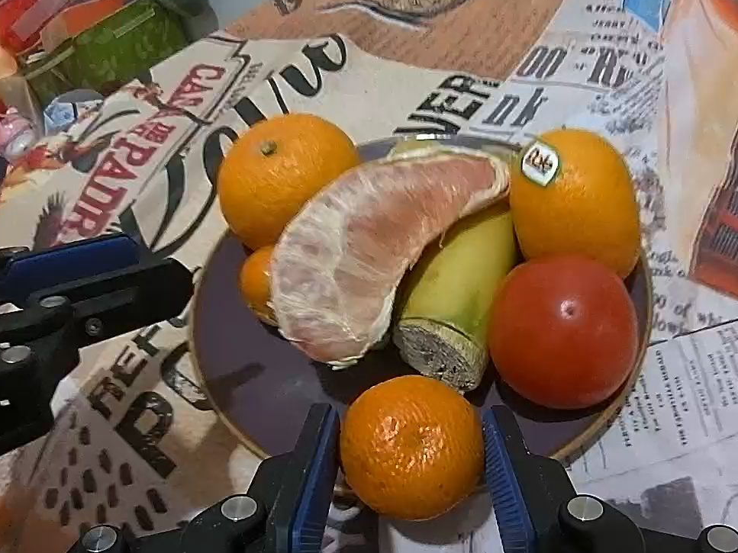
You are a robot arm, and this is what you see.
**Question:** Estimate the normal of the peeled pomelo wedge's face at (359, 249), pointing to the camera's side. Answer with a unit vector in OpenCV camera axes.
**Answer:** [0.14, -0.33, -0.93]

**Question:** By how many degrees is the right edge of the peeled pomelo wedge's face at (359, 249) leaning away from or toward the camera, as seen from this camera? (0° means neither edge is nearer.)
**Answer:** away from the camera by 7 degrees

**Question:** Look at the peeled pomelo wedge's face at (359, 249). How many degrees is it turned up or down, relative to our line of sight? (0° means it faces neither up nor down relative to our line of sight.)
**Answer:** up by 23 degrees

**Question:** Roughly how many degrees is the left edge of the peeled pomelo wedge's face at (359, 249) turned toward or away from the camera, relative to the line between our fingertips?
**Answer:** toward the camera by 12 degrees

